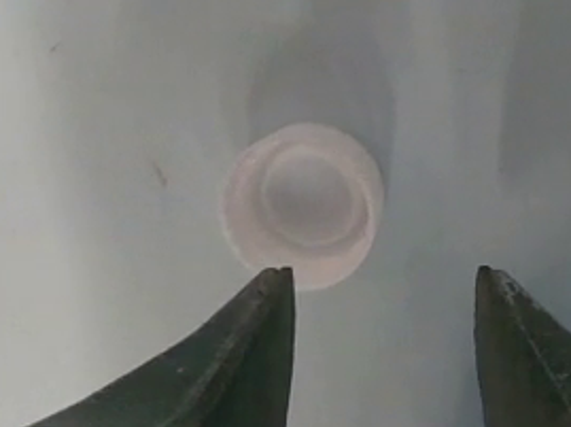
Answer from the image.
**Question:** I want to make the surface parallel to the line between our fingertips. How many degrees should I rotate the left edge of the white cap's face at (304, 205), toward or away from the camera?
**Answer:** Turn it toward the camera by 10 degrees

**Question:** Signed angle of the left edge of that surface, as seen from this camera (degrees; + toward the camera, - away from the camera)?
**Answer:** -17

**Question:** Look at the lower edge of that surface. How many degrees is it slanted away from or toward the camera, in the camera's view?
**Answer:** Away by 19 degrees

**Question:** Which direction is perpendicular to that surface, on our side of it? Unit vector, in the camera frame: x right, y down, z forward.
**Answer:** (-0.30, 0.31, -0.90)

